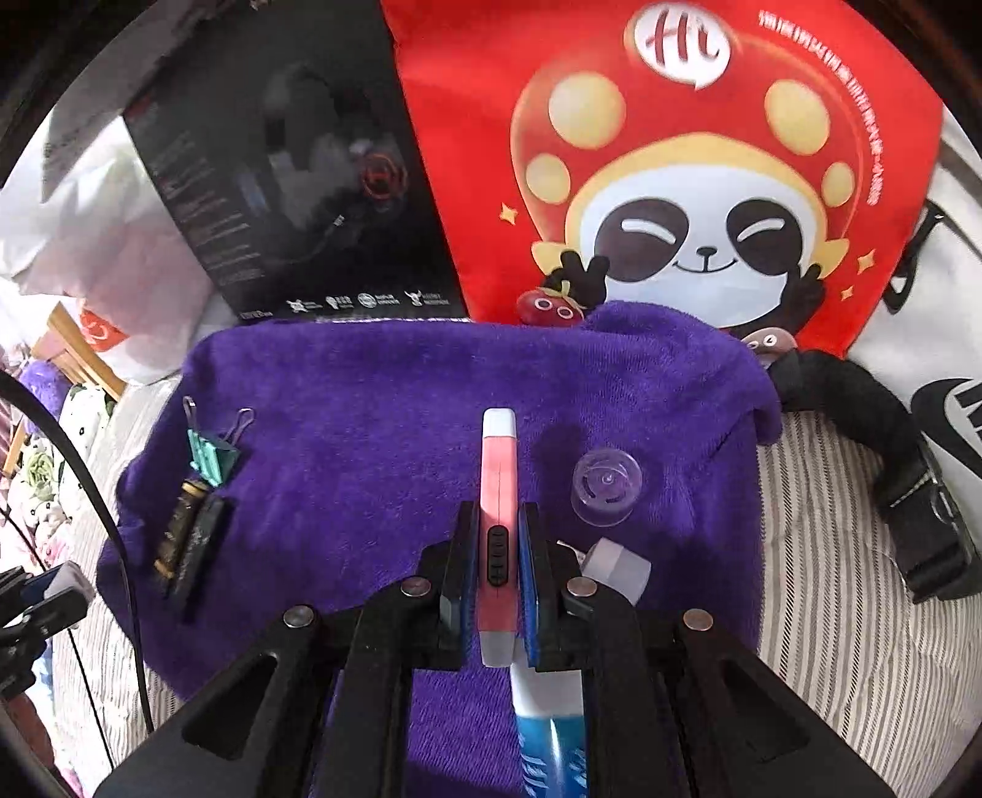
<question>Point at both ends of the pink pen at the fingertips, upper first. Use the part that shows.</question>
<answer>(499, 408) and (497, 667)</answer>
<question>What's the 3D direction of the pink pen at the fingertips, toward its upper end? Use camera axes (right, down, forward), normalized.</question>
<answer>(0.02, -0.84, 0.54)</answer>
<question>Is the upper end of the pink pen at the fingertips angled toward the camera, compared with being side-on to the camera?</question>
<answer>no</answer>
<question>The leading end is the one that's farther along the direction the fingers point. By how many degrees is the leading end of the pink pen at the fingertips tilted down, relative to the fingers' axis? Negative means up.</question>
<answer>-45</answer>
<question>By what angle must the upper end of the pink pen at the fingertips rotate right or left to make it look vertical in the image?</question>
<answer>turn it 1° left</answer>
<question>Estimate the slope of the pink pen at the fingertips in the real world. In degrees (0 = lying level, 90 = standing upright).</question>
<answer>2°</answer>
